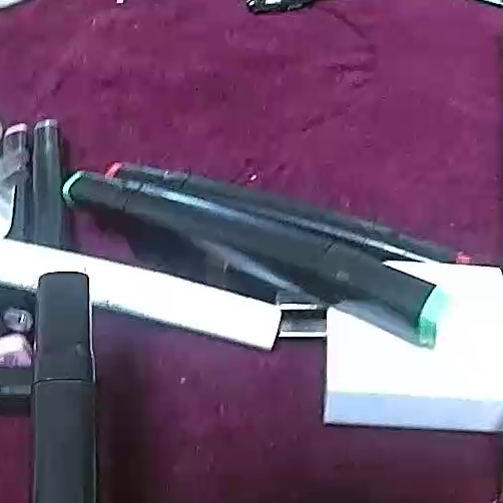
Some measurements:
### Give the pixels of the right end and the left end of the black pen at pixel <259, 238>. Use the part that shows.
<445, 316> and <67, 176>

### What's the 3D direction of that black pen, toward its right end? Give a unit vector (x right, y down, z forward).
x=0.81, y=0.30, z=-0.51

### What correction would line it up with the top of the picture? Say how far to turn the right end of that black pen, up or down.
turn it 20 degrees up

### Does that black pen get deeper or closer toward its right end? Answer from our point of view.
closer

